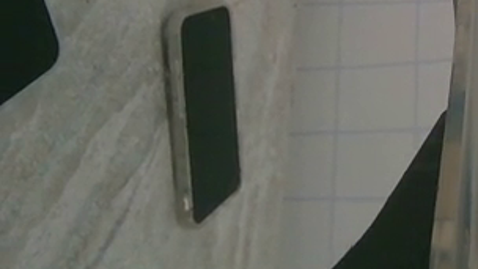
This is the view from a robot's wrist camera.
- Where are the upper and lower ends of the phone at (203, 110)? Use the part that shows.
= (196, 6) and (210, 220)
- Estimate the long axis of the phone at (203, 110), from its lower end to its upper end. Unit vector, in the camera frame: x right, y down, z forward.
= x=-0.11, y=-0.95, z=-0.28
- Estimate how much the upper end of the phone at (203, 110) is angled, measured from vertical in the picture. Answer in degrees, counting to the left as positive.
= 4
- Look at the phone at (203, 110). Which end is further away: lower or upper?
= Lower.
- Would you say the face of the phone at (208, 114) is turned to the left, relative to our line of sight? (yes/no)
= No.
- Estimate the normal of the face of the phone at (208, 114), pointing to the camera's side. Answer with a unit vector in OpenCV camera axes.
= x=0.89, y=0.02, z=-0.45
